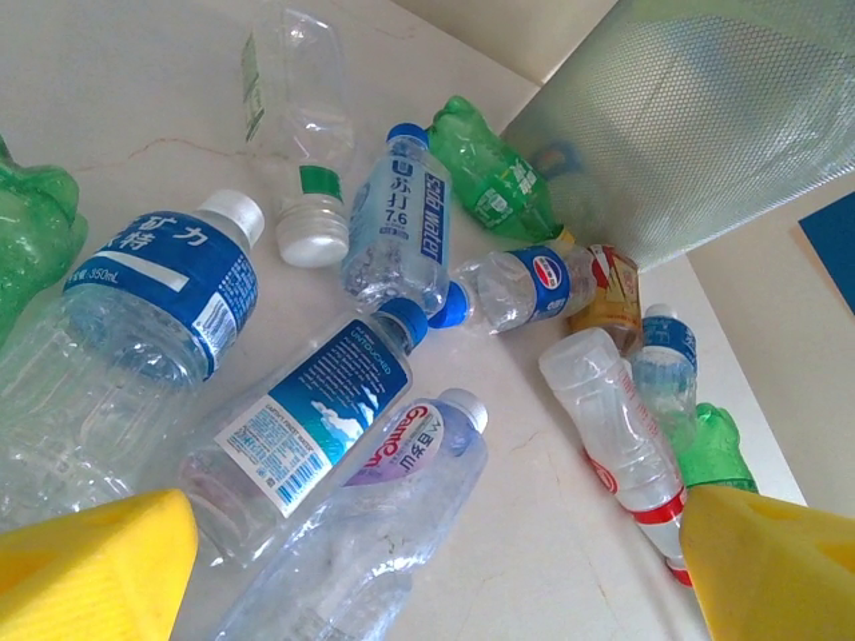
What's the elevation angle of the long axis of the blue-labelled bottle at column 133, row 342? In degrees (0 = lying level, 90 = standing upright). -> 7°.
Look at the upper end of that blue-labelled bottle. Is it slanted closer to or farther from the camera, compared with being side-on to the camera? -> Farther.
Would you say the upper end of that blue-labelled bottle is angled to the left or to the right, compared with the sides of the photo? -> Right.
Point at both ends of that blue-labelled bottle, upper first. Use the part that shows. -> column 238, row 191 and column 4, row 527
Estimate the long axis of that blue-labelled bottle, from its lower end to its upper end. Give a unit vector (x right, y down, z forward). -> x=0.25, y=-0.79, z=0.56
